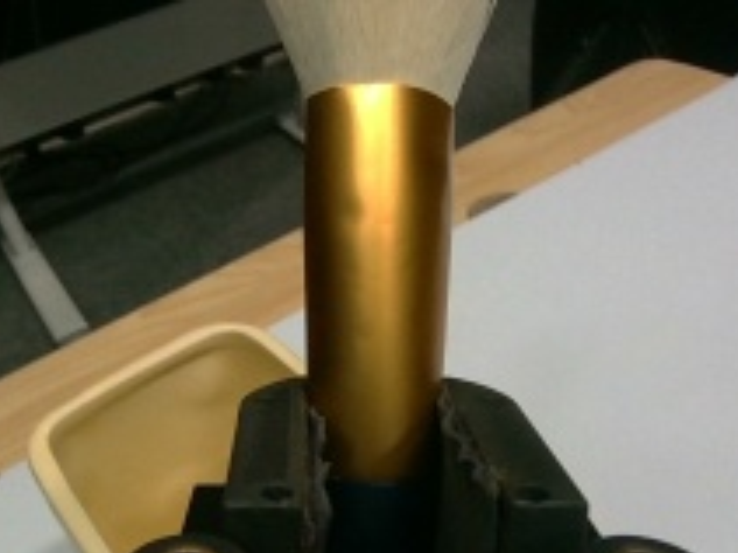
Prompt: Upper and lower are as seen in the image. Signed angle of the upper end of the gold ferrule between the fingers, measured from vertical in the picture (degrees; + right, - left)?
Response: 0

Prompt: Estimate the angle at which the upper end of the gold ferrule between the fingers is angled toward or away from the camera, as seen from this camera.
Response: 4 degrees toward

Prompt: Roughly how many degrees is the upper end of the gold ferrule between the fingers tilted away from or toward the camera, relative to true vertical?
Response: 33 degrees away

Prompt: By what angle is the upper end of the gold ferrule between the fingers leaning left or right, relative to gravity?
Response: 5 degrees right

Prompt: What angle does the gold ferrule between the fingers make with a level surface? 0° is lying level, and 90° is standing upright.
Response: 56 degrees

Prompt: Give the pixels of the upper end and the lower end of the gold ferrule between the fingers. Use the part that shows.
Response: (379, 83) and (382, 481)

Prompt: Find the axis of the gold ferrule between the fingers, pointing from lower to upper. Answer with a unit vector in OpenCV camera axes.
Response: x=-0.02, y=-1.00, z=-0.05

